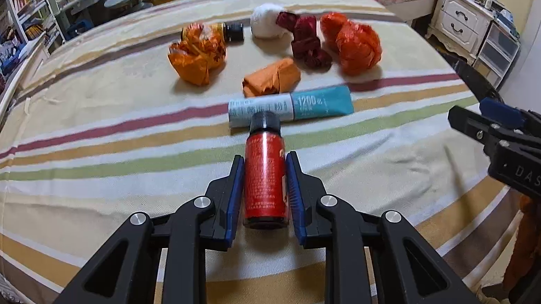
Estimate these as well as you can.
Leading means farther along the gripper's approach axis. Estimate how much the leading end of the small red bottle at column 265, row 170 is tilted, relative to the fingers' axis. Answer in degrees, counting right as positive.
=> 1
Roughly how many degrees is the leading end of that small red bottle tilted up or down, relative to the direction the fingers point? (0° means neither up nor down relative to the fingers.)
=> 32° up
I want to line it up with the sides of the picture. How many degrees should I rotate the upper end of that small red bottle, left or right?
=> 0°
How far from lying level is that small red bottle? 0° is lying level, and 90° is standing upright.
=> 1°
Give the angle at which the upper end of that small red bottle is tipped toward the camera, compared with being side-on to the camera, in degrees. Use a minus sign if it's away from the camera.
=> -28
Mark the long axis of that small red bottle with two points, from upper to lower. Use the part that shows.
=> column 265, row 111 and column 264, row 229
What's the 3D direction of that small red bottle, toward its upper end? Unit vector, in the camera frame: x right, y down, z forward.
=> (-0.01, -0.86, 0.51)
